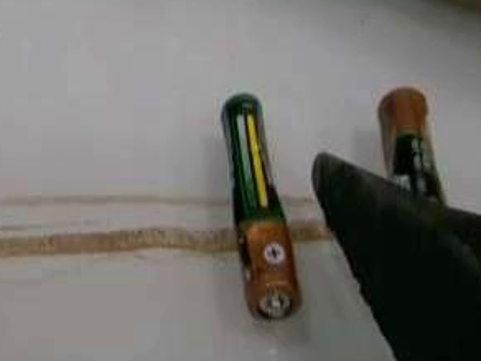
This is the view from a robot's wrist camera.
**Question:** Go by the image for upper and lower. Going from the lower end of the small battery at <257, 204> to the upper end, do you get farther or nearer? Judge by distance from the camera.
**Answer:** farther

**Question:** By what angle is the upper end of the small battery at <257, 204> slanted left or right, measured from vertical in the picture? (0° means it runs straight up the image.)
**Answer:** left by 10 deg

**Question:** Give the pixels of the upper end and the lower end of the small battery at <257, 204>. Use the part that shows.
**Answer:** <237, 95> and <277, 319>

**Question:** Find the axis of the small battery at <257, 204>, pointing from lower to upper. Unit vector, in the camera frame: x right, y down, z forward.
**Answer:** (-0.16, -0.78, 0.61)

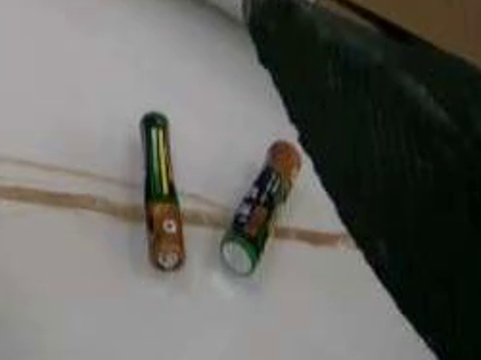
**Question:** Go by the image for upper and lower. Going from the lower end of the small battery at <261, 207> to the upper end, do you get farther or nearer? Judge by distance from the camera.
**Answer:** farther

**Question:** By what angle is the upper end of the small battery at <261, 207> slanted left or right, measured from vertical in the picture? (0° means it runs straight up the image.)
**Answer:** right by 27 deg

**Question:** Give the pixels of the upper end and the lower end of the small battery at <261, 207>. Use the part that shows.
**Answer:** <293, 146> and <230, 268>

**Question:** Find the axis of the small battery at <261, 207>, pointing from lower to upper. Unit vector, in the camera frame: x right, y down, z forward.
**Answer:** (0.40, -0.58, 0.71)

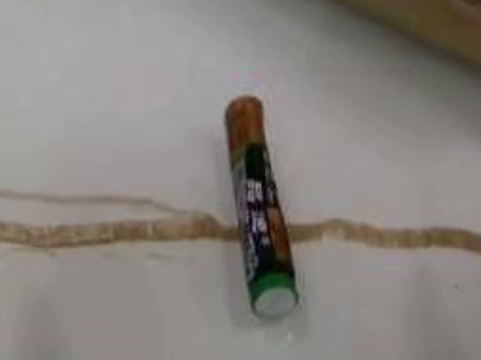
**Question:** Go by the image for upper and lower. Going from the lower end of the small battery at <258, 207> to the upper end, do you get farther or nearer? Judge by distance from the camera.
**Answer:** farther

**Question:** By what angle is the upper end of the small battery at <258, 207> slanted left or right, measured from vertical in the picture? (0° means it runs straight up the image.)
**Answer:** left by 10 deg

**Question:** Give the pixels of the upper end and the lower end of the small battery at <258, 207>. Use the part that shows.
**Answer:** <239, 98> and <278, 319>

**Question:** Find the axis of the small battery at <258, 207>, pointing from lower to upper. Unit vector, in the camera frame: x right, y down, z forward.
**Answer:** (-0.16, -0.75, 0.64)

